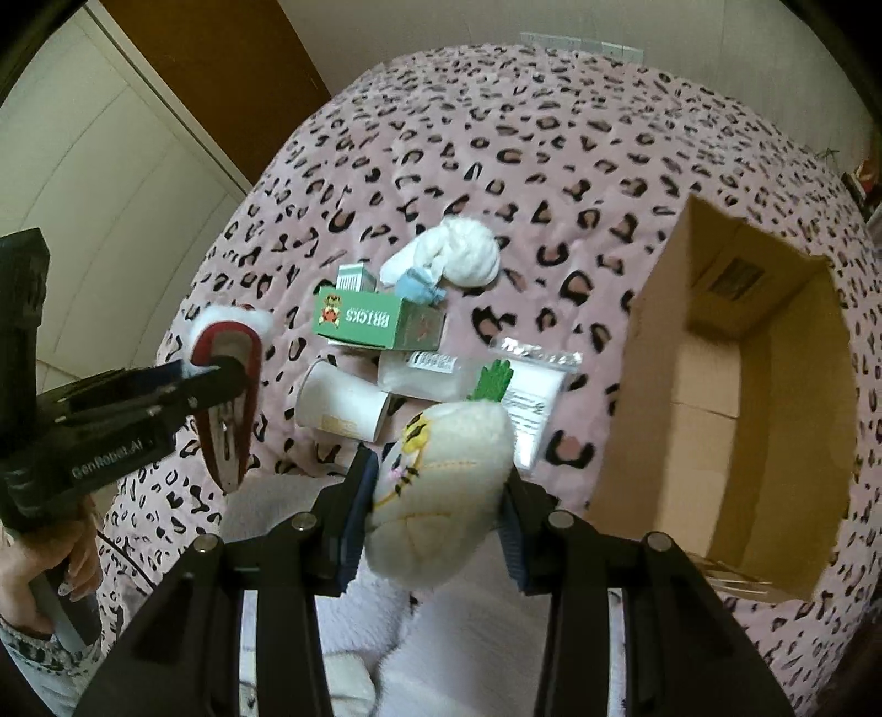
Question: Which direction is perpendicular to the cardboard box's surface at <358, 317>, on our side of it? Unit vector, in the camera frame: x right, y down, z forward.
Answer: x=-0.27, y=-0.01, z=-0.96

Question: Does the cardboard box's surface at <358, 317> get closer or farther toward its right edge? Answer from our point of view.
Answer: Closer.

